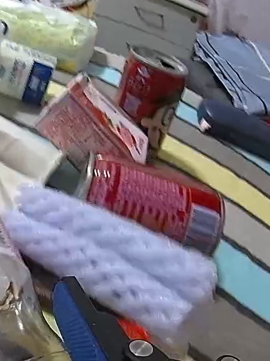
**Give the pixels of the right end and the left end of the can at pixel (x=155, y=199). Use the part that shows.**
(x=224, y=229) and (x=83, y=171)

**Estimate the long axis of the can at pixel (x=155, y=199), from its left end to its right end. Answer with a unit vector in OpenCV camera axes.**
[0.92, 0.34, 0.16]

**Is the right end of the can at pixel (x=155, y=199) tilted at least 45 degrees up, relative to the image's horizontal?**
No.

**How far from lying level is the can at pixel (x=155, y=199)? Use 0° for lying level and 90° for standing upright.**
1 degree.

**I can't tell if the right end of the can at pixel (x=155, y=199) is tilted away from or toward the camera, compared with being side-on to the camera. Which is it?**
Away.

